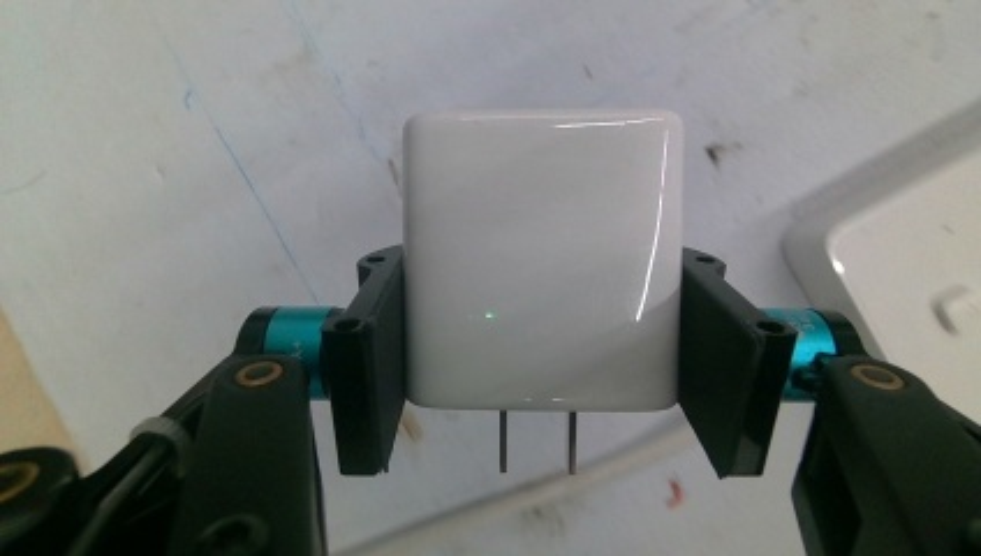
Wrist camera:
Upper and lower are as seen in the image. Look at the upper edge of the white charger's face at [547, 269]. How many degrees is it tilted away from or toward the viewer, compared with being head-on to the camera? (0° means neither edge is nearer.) Toward by 4°.
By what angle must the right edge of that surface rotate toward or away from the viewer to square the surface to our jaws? Turn it away from the viewer by 4°.
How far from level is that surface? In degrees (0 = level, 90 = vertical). 3°.
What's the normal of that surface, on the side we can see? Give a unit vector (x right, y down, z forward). (-0.06, 0.08, -0.99)
